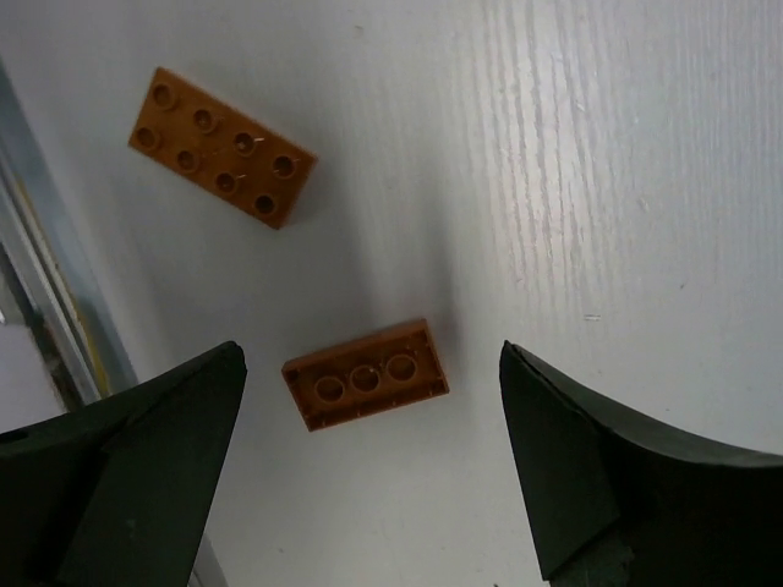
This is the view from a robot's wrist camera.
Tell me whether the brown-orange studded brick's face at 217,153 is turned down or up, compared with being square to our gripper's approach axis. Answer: up
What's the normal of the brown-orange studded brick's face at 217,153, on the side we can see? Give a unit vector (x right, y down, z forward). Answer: [-0.01, 0.33, -0.95]
